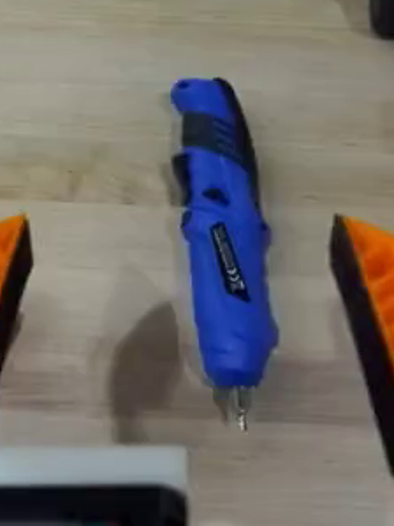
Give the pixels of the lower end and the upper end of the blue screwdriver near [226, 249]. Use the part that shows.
[245, 430] and [209, 76]
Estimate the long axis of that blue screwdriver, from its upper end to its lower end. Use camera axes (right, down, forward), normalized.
(0.08, 0.96, -0.25)
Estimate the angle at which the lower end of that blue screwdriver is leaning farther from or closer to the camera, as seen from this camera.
17° closer to the camera
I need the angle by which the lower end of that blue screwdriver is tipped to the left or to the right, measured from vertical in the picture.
6° to the right
